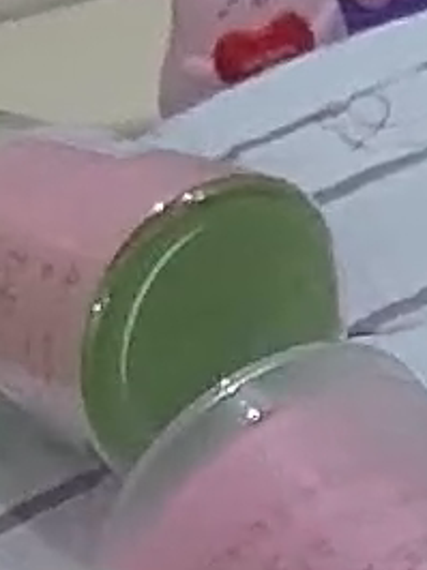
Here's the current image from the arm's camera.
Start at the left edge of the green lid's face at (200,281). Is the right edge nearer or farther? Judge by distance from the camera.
Farther
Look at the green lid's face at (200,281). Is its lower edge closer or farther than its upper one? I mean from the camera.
Farther
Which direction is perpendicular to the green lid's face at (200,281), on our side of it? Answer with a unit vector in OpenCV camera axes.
x=0.53, y=0.22, z=-0.82
